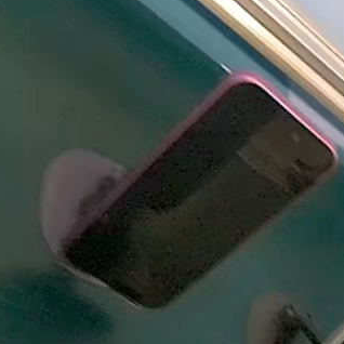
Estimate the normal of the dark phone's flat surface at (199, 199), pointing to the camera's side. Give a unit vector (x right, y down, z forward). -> x=-0.07, y=0.61, z=-0.79
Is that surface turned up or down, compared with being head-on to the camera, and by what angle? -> down by 40 deg
